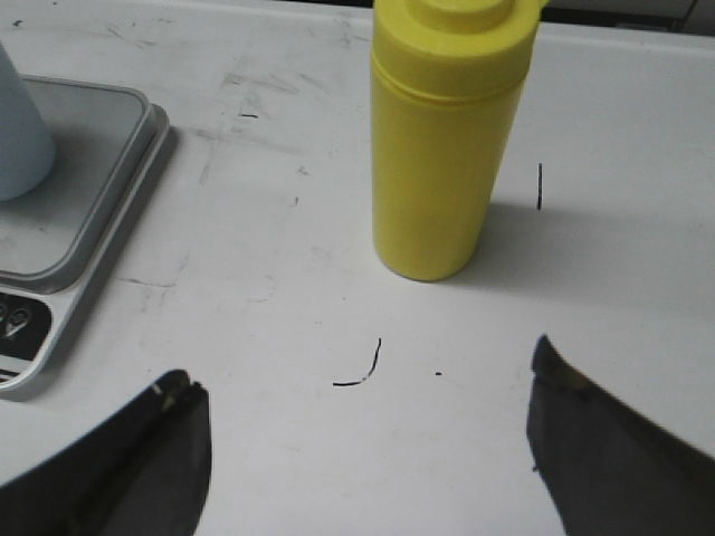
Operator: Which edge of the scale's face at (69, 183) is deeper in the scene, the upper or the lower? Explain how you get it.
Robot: Normal (right, down, forward): (0.00, -0.47, -0.88)
Result: the upper edge
